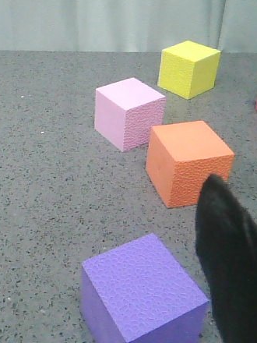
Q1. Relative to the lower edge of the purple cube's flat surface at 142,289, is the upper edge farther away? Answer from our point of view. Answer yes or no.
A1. Yes

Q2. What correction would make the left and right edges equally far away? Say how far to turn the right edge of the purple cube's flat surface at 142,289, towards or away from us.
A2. Turn it 7 degrees towards us

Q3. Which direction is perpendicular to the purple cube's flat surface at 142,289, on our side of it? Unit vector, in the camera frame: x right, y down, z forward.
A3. x=0.07, y=-0.77, z=-0.63

